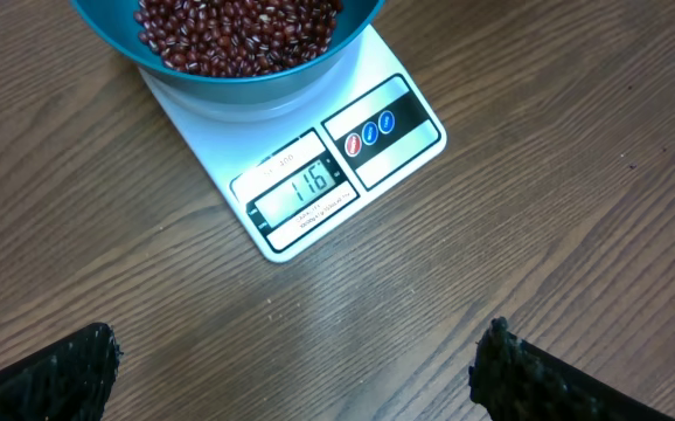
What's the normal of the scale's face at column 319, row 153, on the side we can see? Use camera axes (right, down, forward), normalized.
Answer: [0.21, -0.07, -0.98]
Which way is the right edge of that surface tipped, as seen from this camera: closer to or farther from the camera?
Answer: farther from the camera
